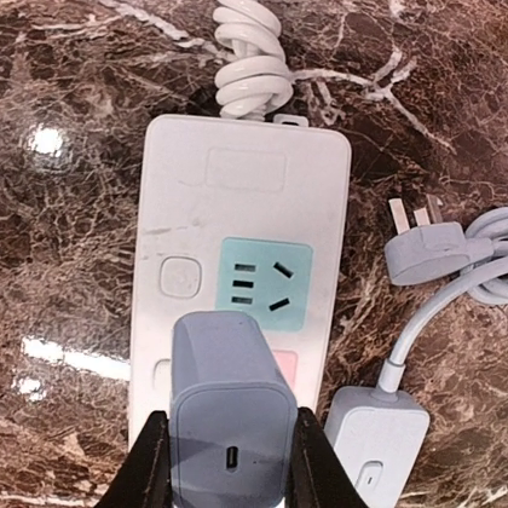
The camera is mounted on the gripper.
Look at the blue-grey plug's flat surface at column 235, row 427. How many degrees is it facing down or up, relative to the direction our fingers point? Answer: Up by 22°
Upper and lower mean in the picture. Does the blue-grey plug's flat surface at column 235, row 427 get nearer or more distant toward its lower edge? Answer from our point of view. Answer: More distant
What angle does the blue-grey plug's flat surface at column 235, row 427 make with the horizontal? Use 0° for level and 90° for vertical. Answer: 8°
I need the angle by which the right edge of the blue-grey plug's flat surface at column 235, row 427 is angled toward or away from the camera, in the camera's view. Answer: Away from the camera by 9°
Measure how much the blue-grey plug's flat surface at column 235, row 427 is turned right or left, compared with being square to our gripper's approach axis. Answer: Right by 8°
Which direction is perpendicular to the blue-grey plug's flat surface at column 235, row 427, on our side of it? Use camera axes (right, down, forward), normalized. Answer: [0.18, 0.14, -0.97]
